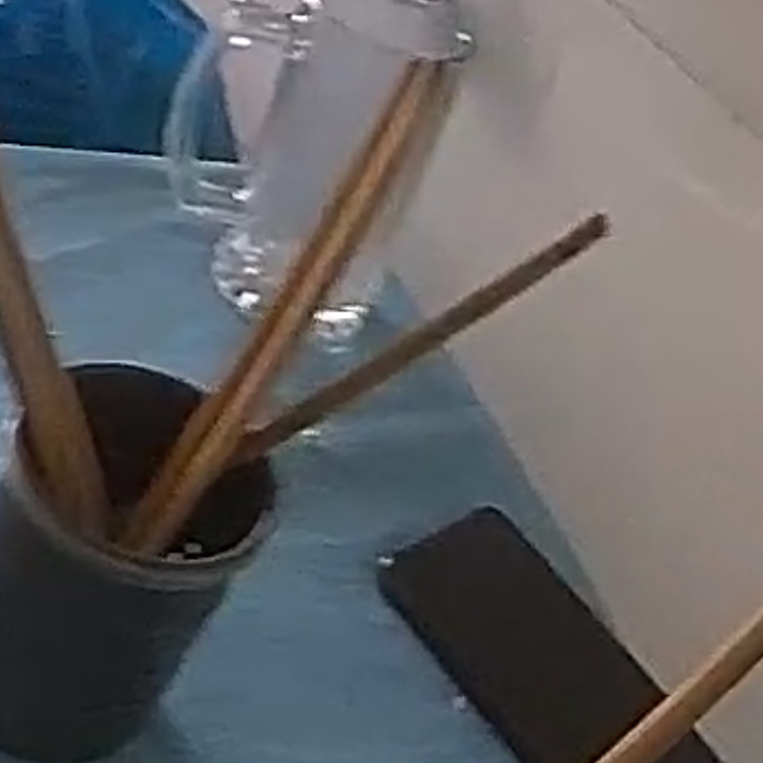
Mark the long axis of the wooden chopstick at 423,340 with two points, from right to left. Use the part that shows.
607,218 and 233,455
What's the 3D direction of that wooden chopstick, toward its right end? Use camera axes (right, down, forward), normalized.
[0.83, -0.48, -0.30]
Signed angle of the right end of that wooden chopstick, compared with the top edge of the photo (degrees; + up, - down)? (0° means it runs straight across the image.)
32
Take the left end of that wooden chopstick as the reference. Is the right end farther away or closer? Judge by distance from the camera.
closer
